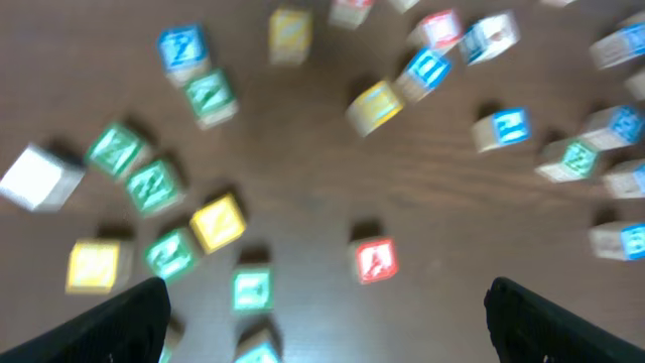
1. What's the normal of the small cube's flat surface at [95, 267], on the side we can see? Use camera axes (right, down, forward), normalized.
[0.15, -0.10, -0.98]
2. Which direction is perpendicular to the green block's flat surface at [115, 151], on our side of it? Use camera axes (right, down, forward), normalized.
[0.17, -0.10, -0.98]
